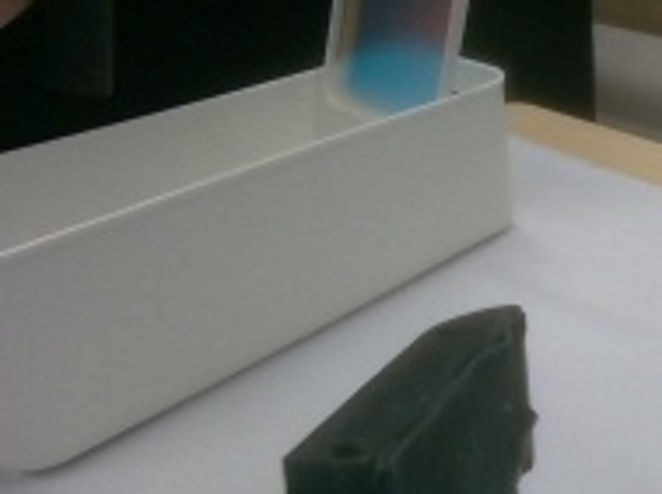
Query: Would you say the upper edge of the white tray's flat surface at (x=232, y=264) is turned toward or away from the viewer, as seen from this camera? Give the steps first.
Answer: Normal (right, down, forward): (0.54, 0.31, -0.78)
Result: toward the viewer
